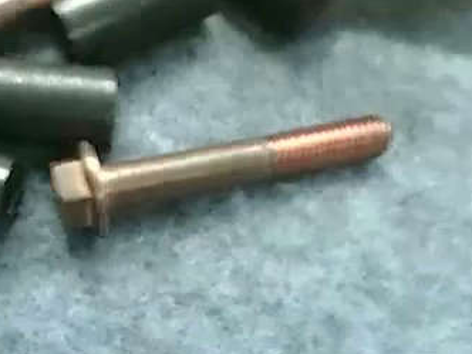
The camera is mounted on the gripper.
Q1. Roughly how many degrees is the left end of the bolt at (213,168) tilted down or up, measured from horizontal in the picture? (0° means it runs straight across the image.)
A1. down by 11°

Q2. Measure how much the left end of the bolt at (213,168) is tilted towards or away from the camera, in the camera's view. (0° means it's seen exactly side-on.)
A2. towards the camera by 20°

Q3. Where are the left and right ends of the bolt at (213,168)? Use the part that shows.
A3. (55,200) and (392,132)

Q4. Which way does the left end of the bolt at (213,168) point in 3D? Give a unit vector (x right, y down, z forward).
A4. x=-0.92, y=0.16, z=-0.35

